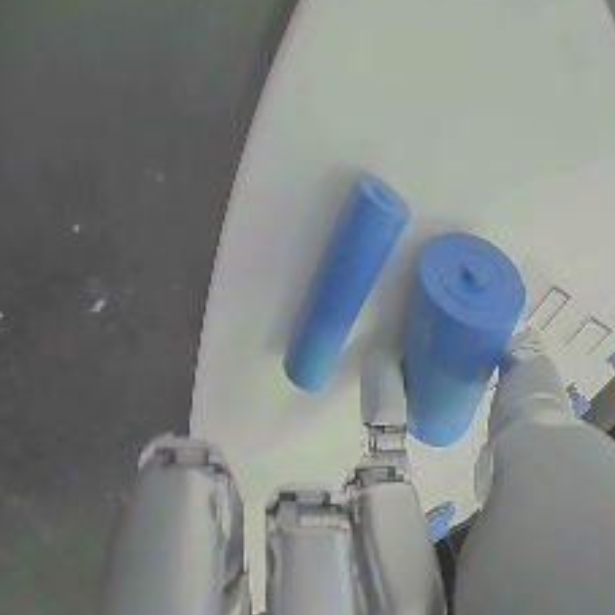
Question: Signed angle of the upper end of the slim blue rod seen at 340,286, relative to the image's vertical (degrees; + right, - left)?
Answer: 25

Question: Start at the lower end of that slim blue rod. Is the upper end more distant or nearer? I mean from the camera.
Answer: nearer

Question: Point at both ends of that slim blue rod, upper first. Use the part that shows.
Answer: 389,187 and 297,387

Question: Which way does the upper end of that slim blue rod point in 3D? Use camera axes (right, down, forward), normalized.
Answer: [0.36, -0.74, -0.57]

